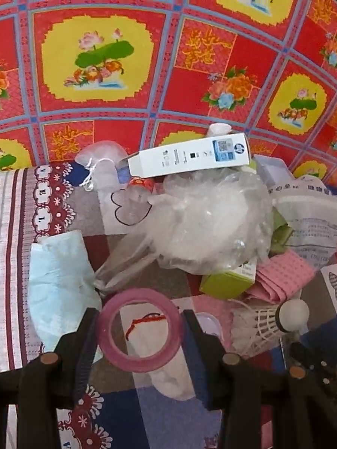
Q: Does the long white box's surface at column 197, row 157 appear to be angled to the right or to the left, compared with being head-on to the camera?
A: left
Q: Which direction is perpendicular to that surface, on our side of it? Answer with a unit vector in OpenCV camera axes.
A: [-0.37, 0.26, -0.89]
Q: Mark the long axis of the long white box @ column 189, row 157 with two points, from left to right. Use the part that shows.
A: column 128, row 170 and column 250, row 148
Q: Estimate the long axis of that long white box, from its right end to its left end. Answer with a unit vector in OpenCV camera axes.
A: [-0.91, 0.08, 0.40]
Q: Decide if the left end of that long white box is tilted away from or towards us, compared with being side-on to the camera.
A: away
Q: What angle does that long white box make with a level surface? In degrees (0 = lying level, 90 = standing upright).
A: 35 deg
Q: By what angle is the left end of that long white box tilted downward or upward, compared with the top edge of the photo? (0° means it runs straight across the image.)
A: down by 10 deg
